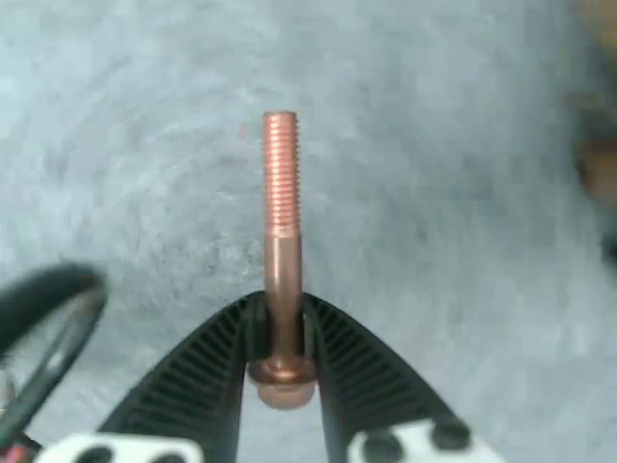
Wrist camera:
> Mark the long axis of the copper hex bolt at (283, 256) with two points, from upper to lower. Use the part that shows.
(279, 111) and (288, 408)
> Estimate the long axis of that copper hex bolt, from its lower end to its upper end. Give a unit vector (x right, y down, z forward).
x=-0.01, y=-0.97, z=-0.25
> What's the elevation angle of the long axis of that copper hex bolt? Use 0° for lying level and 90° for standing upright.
10 degrees
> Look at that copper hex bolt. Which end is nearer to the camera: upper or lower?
upper
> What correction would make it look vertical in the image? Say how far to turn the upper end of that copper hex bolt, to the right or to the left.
turn it 2 degrees right
